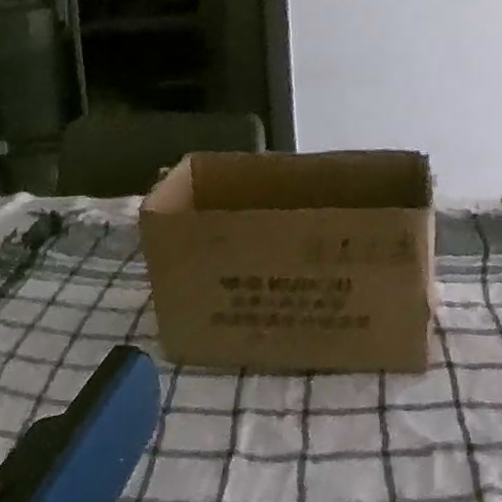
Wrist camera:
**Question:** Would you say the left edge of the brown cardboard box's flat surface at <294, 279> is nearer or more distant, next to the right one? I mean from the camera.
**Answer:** More distant.

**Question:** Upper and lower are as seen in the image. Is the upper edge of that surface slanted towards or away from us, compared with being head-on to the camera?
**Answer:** Towards.

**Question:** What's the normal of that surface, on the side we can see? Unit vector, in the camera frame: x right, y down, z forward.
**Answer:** (-0.23, 0.45, -0.86)

